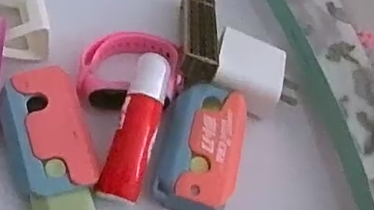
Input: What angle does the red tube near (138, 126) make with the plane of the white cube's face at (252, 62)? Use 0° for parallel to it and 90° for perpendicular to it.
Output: 17°
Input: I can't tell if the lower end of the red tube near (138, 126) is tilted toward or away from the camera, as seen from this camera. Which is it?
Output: toward the camera
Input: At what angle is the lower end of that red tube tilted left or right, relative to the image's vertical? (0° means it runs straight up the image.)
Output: left by 19°
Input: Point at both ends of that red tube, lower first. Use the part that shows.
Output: (111, 198) and (161, 53)
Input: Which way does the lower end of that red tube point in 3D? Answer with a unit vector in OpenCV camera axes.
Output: x=-0.28, y=0.90, z=-0.35
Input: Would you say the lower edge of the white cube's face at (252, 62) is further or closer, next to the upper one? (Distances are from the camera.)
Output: closer
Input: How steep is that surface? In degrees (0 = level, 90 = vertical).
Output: 2°
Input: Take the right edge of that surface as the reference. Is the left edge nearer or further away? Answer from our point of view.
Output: nearer
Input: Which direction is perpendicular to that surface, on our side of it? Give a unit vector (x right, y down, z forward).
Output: x=0.29, y=-0.55, z=-0.79
